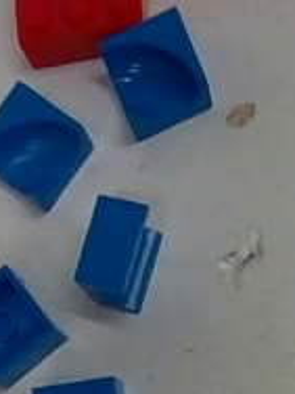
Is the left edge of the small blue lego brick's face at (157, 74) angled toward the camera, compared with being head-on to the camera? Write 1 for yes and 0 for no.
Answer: 0
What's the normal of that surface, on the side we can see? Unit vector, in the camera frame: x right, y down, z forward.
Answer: (-0.22, 0.05, -0.97)
